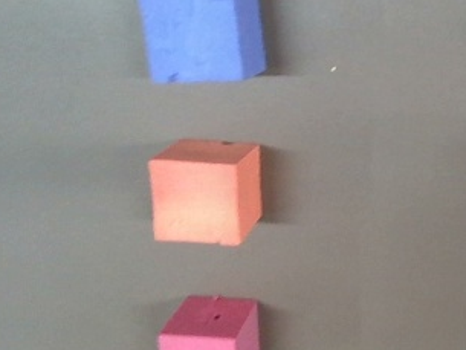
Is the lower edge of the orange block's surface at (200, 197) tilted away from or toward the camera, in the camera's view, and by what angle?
away from the camera by 20°
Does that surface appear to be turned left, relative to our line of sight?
yes
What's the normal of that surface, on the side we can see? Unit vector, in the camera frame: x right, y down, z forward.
x=-0.29, y=0.29, z=-0.91
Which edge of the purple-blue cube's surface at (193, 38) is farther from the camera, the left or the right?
the left edge
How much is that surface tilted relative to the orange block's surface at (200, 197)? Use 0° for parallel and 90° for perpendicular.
0°
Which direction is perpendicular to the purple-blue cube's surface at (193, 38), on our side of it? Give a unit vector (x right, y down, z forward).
x=-0.30, y=0.29, z=-0.91
